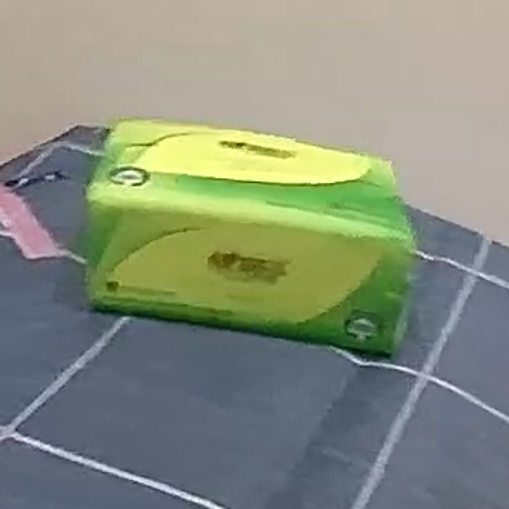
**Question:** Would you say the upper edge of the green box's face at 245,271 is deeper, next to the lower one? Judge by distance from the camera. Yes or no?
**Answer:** no

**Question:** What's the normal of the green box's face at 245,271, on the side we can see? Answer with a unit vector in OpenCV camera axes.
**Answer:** x=-0.03, y=0.43, z=-0.90

